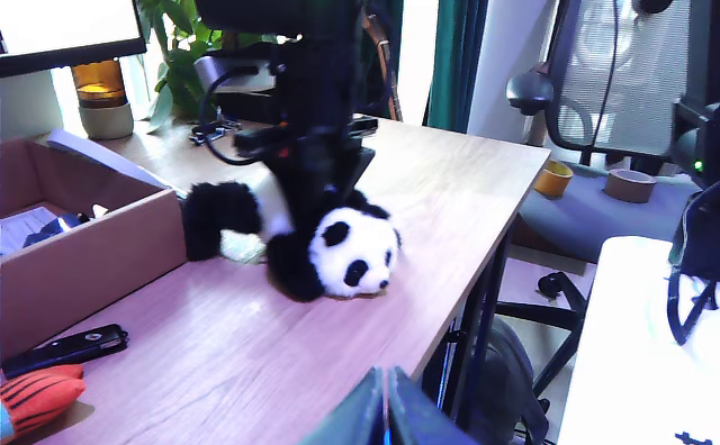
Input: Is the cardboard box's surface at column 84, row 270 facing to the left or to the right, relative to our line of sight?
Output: To the right
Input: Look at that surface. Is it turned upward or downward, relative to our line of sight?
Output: Downward
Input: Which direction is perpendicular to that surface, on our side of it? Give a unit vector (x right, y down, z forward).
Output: x=0.84, y=0.32, z=-0.43
